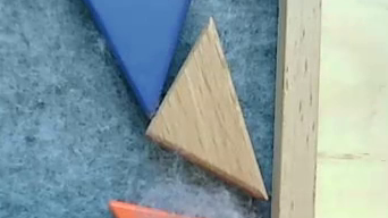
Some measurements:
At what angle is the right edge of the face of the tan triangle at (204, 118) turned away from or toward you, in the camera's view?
5 deg away from me
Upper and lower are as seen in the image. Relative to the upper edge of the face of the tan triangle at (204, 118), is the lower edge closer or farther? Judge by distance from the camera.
closer
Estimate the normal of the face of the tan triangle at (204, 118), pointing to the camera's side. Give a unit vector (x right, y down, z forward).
(0.07, -0.24, -0.97)
